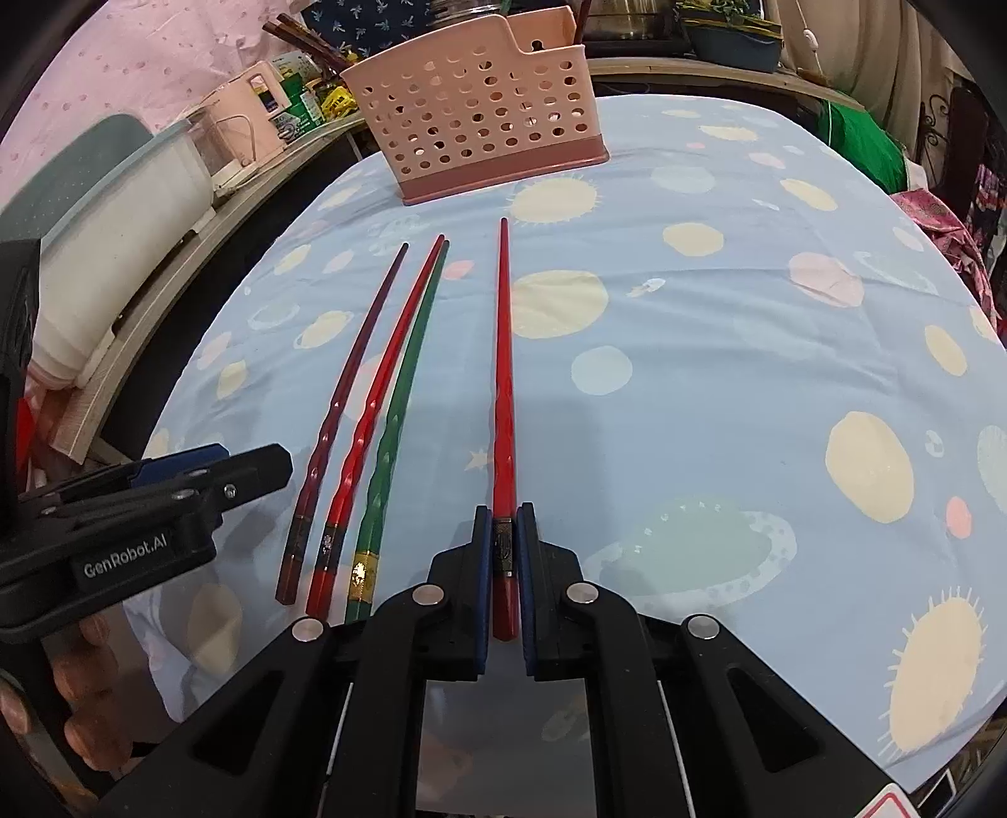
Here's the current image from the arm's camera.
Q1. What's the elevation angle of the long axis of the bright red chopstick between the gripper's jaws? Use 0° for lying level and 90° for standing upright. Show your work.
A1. Ends: upper x=503, y=218; lower x=505, y=640
Axis, lower to upper (right, down, forward): x=0.00, y=-0.79, z=0.62
Up: x=-0.27, y=-0.54, z=-0.80
Result: 4 degrees

